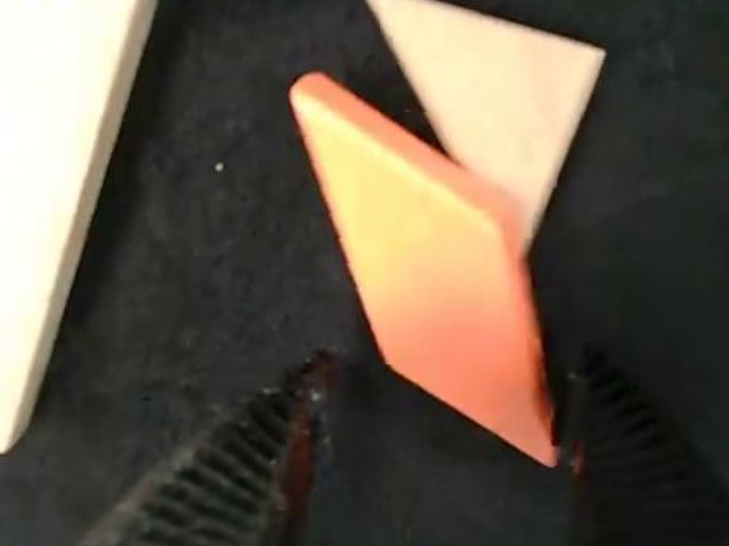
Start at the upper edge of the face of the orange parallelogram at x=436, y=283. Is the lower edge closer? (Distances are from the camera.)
no
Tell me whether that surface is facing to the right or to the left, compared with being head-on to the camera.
left
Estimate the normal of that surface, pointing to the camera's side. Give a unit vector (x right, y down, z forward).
x=-0.36, y=0.55, z=-0.76
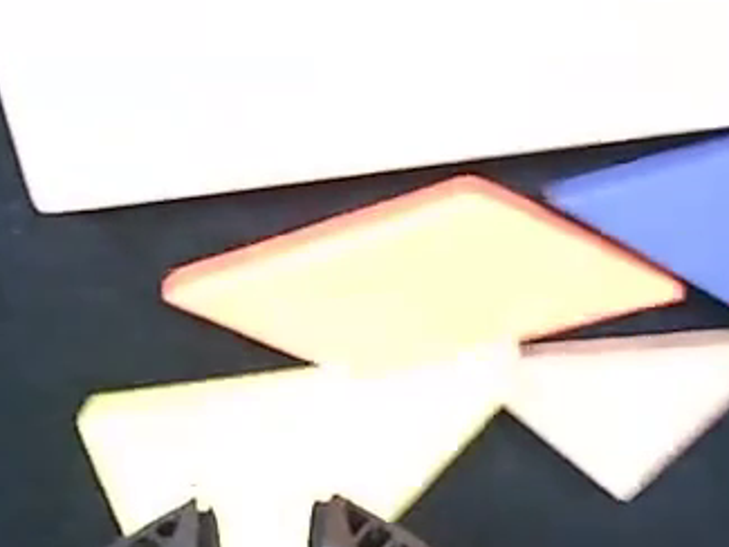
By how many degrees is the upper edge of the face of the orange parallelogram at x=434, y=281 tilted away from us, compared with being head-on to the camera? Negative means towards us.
-24
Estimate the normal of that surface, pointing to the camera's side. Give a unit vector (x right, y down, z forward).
x=0.05, y=0.40, z=-0.92
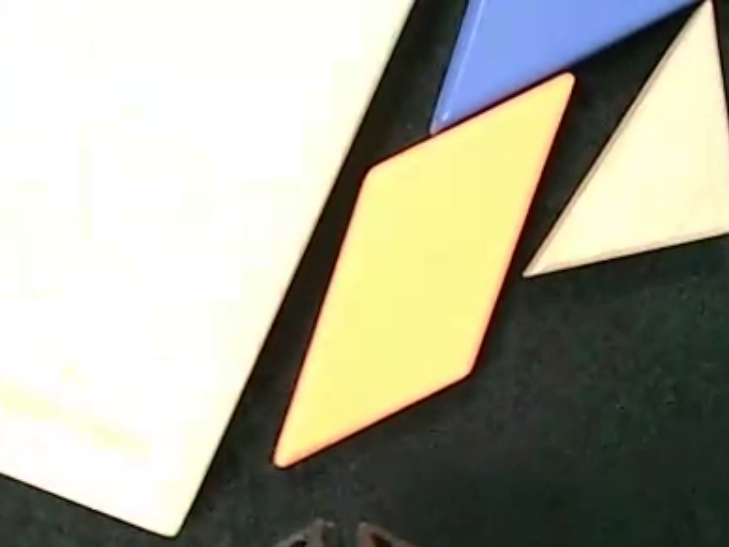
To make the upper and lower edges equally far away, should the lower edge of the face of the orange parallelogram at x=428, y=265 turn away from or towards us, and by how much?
turn it away from us by 2 degrees
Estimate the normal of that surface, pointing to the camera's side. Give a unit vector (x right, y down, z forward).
x=0.00, y=-0.02, z=-1.00
